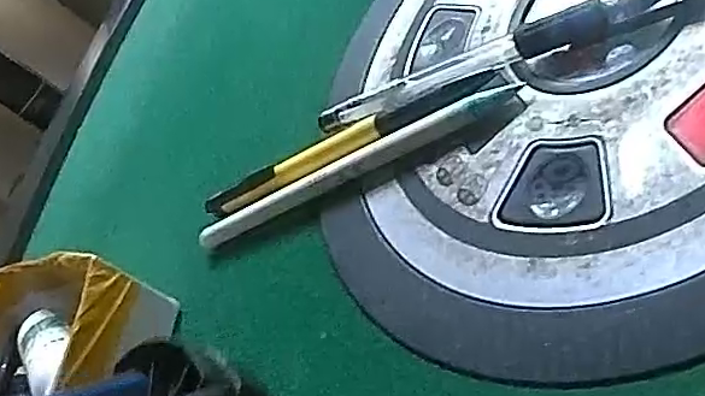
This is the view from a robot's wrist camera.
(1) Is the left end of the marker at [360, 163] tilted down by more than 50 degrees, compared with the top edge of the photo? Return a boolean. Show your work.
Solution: Ends: left [200, 241]; right [521, 86]
Result: False
